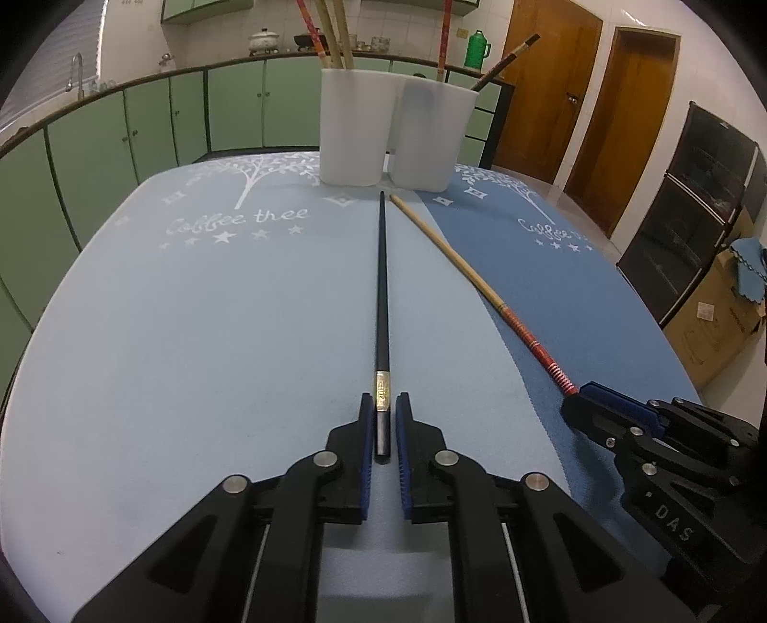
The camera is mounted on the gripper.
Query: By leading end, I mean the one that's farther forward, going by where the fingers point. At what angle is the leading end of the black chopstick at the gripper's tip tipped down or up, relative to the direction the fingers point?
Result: 34° up
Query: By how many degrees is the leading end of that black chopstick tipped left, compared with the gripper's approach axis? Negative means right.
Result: 0
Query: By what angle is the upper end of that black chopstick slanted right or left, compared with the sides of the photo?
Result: 0°
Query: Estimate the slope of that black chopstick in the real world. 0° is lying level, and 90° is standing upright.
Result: 0°
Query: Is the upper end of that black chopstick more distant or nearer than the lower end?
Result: more distant
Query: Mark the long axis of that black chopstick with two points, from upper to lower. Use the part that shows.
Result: (382, 191) and (382, 461)
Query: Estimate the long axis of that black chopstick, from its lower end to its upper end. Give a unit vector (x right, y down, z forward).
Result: [0.00, -0.73, 0.68]
